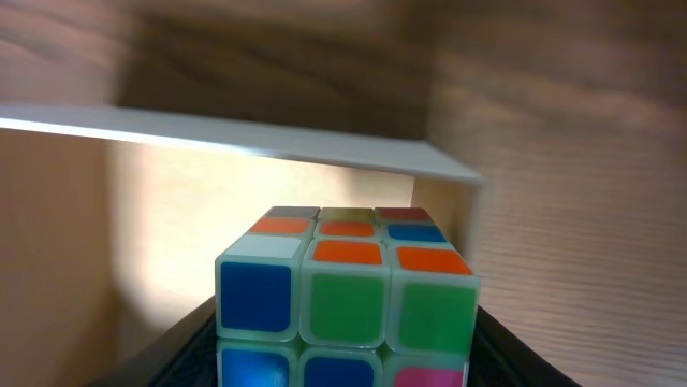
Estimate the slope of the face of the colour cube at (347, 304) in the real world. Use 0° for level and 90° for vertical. 5°
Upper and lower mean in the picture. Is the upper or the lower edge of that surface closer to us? upper
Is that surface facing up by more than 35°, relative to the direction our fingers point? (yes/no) no
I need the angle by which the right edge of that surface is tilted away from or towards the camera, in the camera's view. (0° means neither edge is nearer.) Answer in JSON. {"direction": "none", "degrees": 0}
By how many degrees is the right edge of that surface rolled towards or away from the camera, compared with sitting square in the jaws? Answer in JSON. {"direction": "none", "degrees": 0}
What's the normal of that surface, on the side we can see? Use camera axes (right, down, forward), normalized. [0.00, 0.15, -0.99]
